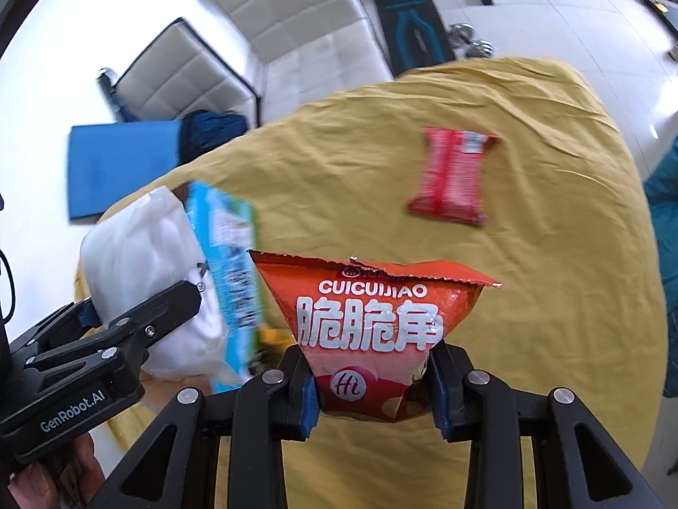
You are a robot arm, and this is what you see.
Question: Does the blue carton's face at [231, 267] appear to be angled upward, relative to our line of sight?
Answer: yes

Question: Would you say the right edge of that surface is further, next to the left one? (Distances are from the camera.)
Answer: yes

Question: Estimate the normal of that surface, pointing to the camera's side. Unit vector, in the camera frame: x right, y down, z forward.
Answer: x=0.92, y=-0.23, z=-0.33

